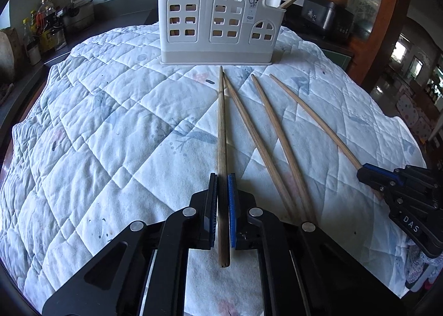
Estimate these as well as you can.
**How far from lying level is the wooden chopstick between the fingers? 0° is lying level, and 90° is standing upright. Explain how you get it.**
Ends: upper [220, 66]; lower [224, 267]
Axis, lower to upper (right, down, forward): x=-0.01, y=-0.84, z=0.54
Up: x=0.10, y=-0.52, z=-0.85
Result: 1 degree.

